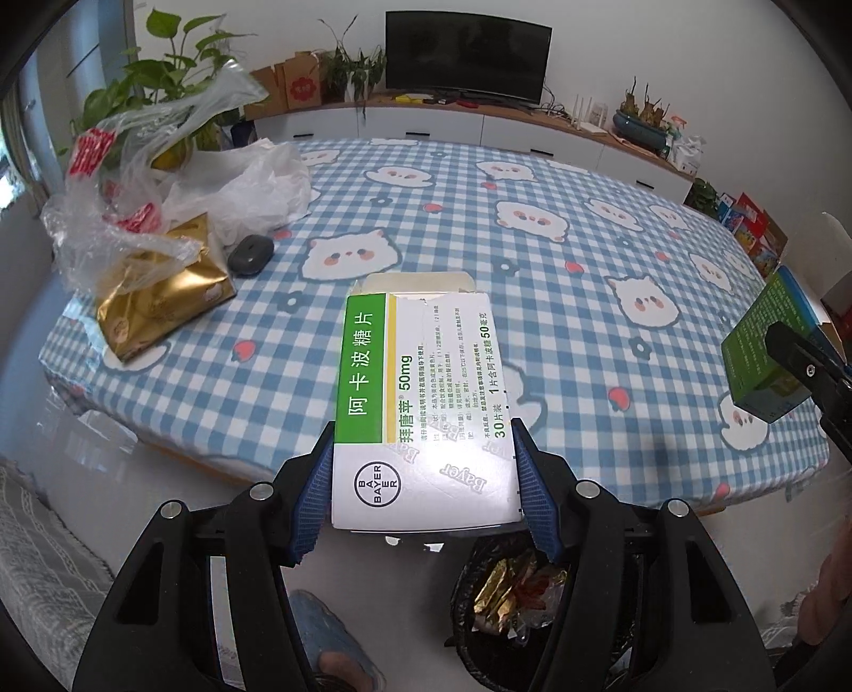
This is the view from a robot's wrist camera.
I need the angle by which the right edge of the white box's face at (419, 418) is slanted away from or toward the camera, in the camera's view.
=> 0 degrees
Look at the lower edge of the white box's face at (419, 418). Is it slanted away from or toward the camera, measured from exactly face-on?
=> toward
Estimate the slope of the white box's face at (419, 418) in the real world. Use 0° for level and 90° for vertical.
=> 5 degrees
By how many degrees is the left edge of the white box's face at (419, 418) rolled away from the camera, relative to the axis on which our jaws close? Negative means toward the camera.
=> 0
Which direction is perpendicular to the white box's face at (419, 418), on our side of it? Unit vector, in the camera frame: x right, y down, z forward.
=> [0.02, -0.51, -0.86]
